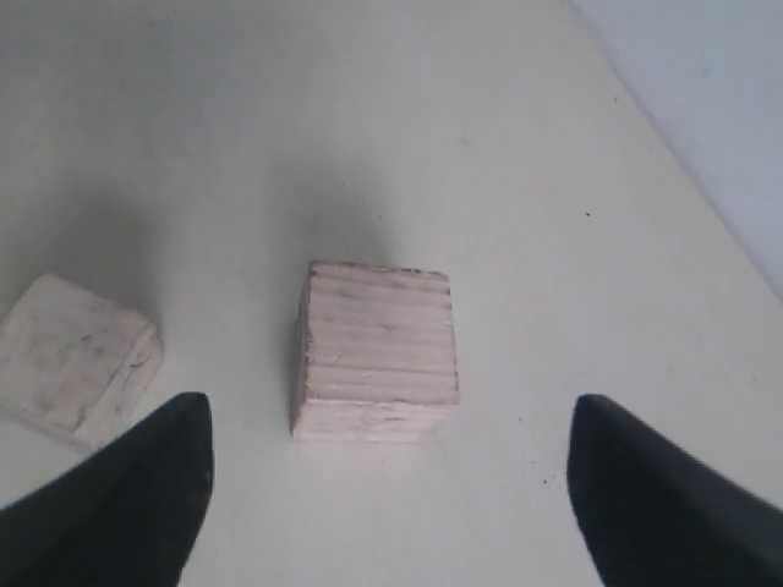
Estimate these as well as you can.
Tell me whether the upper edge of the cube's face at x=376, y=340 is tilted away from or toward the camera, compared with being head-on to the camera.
Away.
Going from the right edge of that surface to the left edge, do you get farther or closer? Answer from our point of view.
Closer.
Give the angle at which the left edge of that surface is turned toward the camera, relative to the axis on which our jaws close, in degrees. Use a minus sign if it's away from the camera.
8
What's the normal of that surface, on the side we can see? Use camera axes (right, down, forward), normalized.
x=0.17, y=-0.40, z=-0.90
